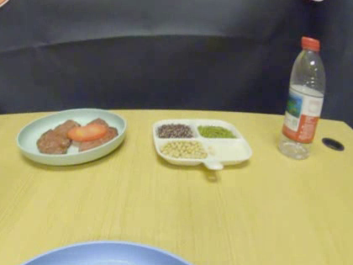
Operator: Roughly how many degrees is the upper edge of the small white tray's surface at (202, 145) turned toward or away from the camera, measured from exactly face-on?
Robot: away by 61°
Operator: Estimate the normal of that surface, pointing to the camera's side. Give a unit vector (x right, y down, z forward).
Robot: x=0.04, y=-0.90, z=-0.44
